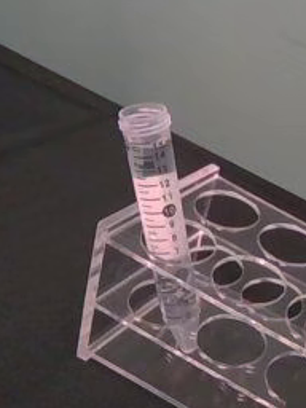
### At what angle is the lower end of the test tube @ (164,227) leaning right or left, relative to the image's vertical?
11 degrees right

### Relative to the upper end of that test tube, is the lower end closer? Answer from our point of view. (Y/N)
N

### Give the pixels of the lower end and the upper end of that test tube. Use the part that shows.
(189,352) and (140,103)

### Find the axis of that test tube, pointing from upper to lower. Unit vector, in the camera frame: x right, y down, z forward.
(0.17, 0.86, 0.48)

